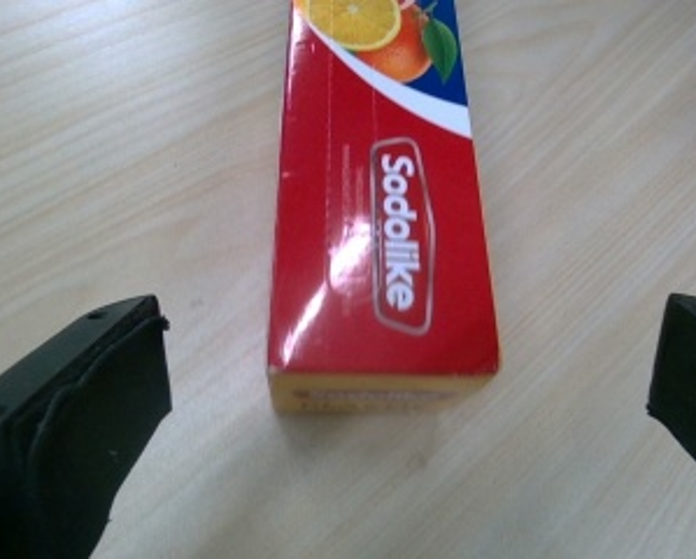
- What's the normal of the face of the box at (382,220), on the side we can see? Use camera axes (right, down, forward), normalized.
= x=0.10, y=-0.37, z=-0.92
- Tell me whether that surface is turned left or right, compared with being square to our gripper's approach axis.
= Right.
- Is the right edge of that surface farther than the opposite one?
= Yes.
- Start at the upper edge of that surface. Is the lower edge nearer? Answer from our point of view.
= Yes.
